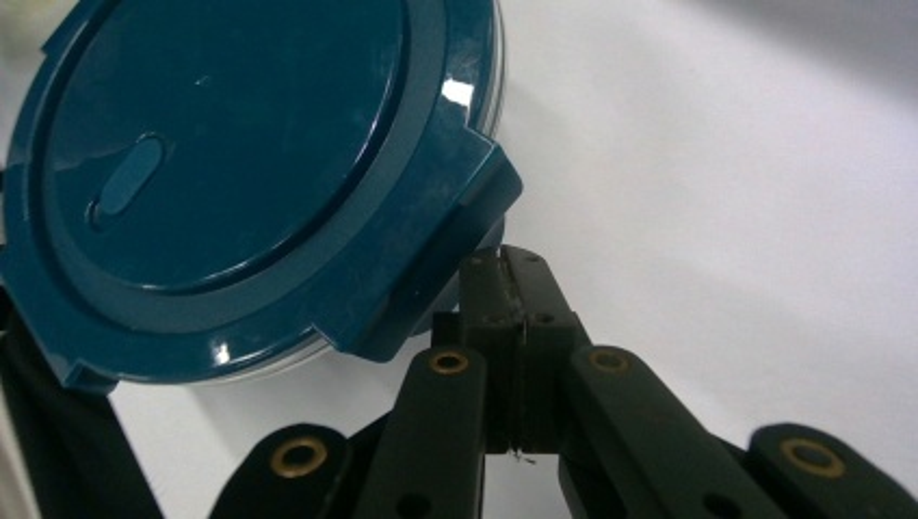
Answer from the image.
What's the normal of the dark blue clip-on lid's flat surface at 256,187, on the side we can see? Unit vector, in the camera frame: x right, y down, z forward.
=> (-0.24, -0.21, -0.95)
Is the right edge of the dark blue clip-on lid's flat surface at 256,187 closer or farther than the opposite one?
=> Closer
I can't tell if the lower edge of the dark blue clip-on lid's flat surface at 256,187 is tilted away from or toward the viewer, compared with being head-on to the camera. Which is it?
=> Toward
